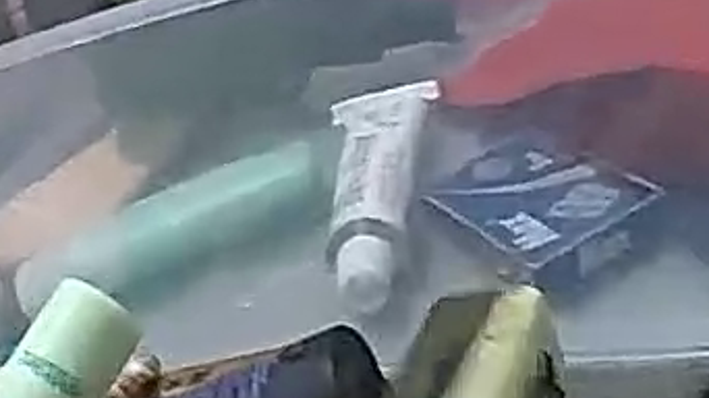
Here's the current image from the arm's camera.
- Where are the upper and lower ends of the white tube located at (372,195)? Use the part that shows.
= (388,76) and (358,314)
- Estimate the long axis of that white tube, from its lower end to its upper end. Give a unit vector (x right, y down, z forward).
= x=0.07, y=-0.77, z=-0.64
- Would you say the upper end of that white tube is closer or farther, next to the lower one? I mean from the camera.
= Closer
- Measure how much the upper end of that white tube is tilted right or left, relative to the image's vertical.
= 7° right
